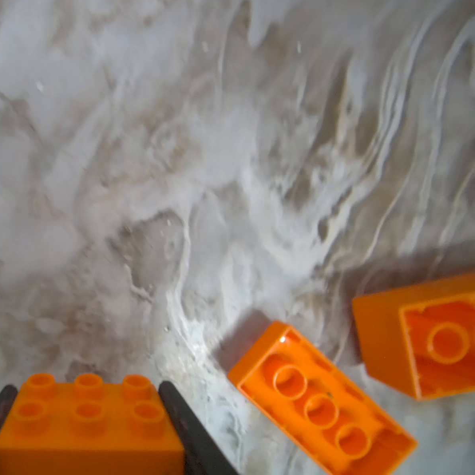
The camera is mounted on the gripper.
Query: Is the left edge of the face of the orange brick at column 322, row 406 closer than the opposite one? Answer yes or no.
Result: Yes
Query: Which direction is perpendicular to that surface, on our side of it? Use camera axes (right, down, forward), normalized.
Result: [0.45, -0.03, -0.89]
